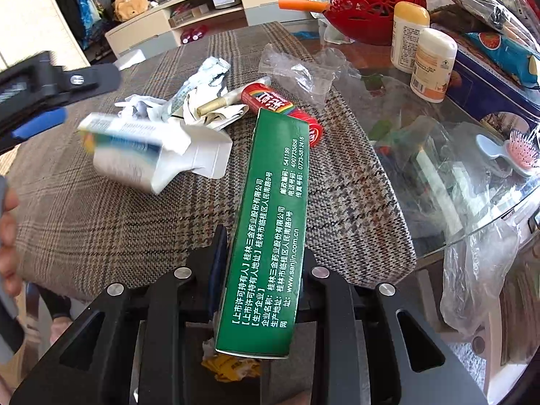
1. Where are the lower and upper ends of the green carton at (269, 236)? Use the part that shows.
(248, 357) and (285, 111)
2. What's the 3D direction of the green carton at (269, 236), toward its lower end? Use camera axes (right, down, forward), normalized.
x=-0.13, y=0.88, z=-0.45
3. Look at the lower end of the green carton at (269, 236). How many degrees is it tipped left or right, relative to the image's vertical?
8 degrees left
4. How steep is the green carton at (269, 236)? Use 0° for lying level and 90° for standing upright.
0 degrees
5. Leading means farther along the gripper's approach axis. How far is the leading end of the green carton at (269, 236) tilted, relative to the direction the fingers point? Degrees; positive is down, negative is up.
-42
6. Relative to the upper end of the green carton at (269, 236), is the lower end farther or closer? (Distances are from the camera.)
closer
